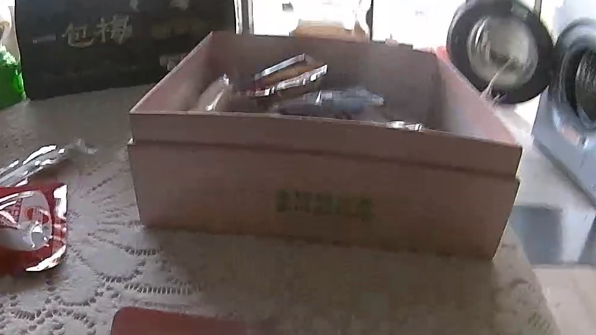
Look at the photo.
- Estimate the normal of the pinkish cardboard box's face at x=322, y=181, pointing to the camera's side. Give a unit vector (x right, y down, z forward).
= [-0.05, 0.43, -0.90]
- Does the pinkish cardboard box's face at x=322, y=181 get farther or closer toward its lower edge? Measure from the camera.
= Farther.
